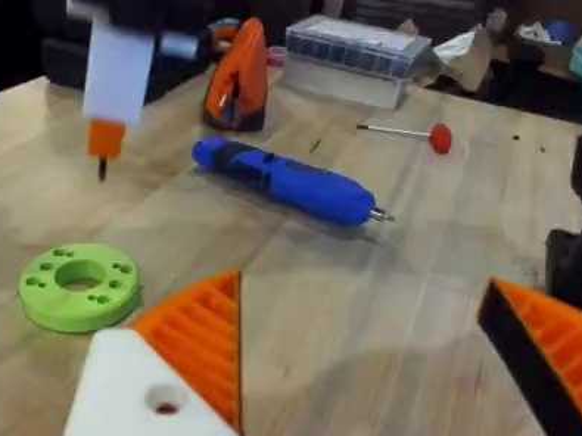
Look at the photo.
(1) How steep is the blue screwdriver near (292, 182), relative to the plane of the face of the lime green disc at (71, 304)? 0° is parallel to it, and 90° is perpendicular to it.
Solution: 1 degree.
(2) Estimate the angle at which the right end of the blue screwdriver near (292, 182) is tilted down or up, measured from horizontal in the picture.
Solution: Down by 21 degrees.
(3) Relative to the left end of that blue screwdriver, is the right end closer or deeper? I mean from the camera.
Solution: Closer.
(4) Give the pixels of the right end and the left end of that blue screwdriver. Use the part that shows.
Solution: (392, 220) and (194, 144)
